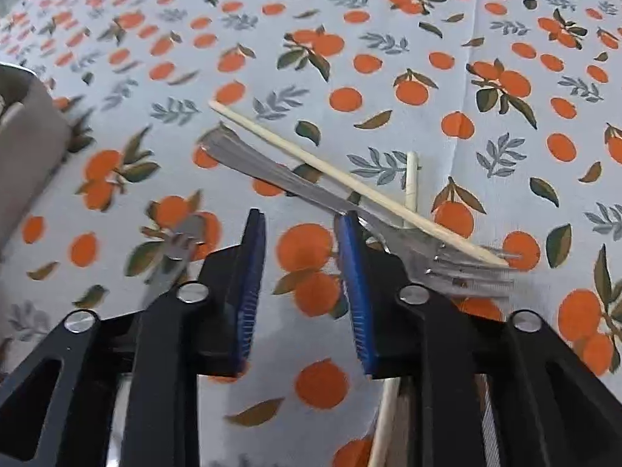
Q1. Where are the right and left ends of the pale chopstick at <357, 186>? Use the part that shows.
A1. <505, 268> and <209, 101>

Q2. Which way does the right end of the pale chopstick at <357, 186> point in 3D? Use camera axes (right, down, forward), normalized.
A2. [0.77, 0.52, -0.36]

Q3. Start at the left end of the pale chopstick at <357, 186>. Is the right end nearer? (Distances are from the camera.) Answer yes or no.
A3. Yes.

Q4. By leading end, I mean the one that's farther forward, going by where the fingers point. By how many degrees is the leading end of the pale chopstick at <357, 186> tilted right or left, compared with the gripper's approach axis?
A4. Left by 52 deg.

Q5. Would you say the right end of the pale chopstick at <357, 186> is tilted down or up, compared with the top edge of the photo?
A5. Down.

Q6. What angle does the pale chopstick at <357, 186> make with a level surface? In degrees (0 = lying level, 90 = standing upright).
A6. 1 deg.

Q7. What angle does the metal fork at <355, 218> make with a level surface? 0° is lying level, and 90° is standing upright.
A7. 0 deg.

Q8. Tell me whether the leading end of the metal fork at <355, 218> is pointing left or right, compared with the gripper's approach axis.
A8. Left.

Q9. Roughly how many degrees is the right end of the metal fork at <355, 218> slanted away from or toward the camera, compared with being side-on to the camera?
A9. Toward the camera by 19 deg.

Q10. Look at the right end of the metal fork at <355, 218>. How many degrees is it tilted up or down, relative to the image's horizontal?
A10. Down by 29 deg.

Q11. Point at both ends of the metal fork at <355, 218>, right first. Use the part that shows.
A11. <507, 297> and <205, 131>

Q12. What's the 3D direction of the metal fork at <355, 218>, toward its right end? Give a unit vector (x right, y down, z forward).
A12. [0.80, 0.50, -0.34]

